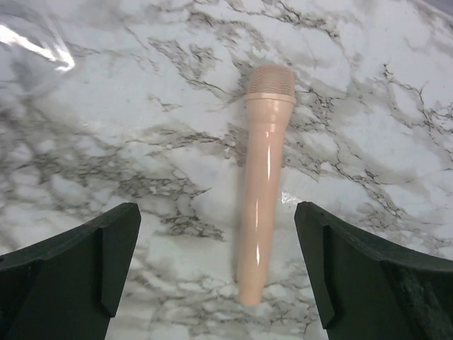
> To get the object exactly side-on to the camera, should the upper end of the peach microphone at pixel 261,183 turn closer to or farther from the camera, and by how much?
turn it farther from the camera by 10 degrees
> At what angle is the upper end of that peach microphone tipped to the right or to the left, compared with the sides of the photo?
right by 5 degrees
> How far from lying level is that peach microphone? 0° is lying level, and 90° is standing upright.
5 degrees
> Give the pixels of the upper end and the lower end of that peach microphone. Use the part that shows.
271,64 and 250,305
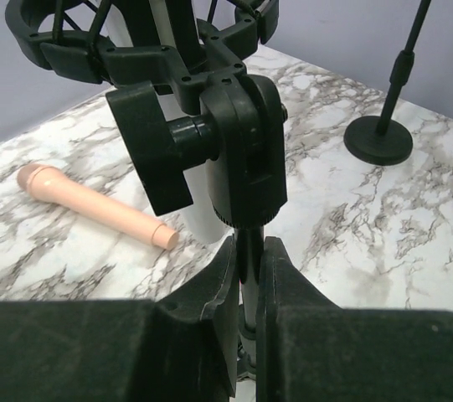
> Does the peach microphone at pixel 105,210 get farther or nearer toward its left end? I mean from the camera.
farther
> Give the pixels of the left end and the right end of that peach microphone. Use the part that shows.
19,170 and 177,242
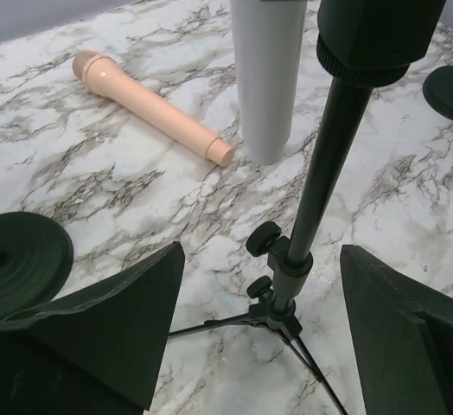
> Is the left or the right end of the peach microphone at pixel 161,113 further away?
left
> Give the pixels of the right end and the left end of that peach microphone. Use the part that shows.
231,159 and 75,57
